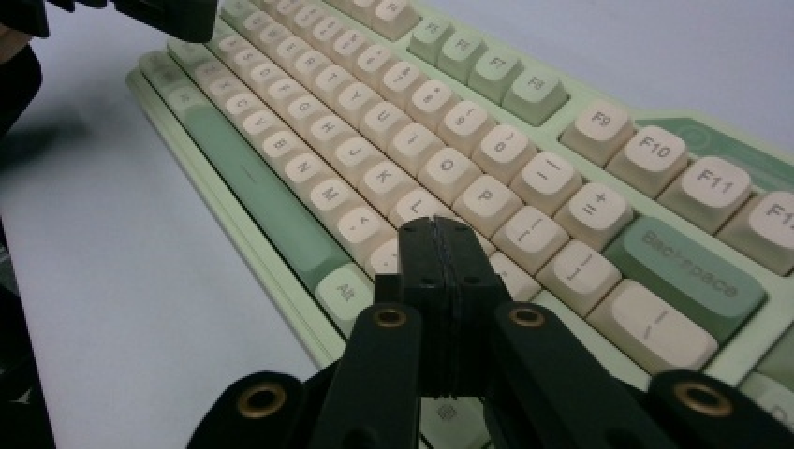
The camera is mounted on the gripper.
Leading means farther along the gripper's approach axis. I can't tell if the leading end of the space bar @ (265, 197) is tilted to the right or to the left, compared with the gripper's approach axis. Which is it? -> left
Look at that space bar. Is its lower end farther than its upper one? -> no
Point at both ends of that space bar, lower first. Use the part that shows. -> (331, 275) and (192, 109)
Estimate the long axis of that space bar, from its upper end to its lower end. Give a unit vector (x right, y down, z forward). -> (0.63, 0.60, -0.49)
